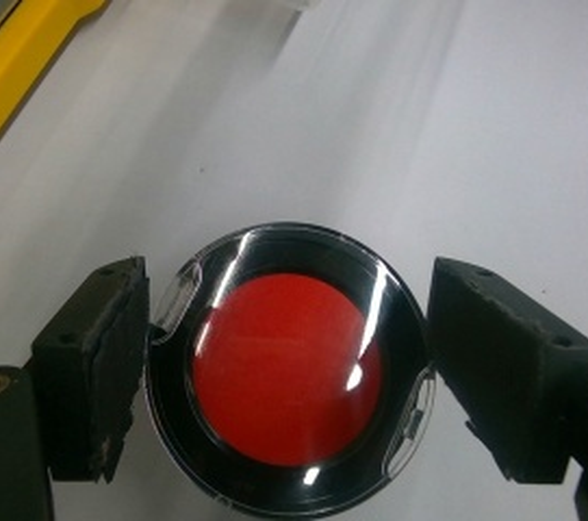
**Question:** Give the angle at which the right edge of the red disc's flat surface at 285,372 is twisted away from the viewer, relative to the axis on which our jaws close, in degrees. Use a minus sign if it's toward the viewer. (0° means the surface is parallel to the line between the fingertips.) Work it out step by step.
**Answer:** Normal (right, down, forward): (0.11, -0.30, -0.95)
Line between the fingertips: (1.00, 0.00, 0.10)
Result: 1

